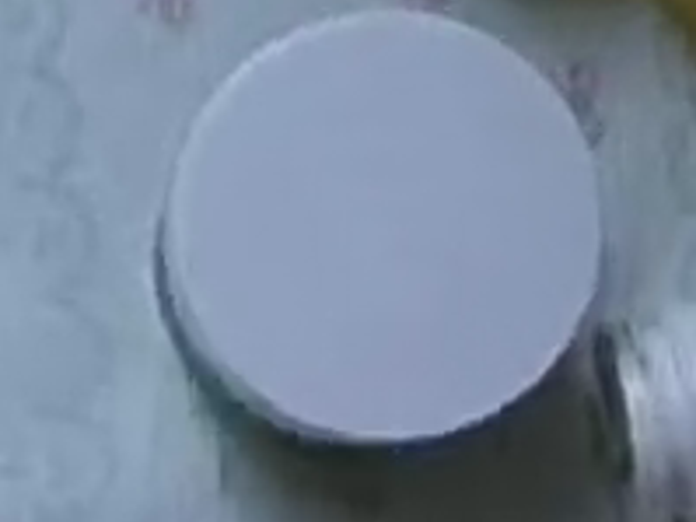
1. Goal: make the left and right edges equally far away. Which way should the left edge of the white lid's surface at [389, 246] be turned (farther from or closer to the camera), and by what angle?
Turn it farther from the camera by 8 degrees.
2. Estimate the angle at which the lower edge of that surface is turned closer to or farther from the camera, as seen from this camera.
Closer by 5 degrees.
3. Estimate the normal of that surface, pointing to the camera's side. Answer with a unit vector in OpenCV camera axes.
x=0.11, y=-0.08, z=-0.99
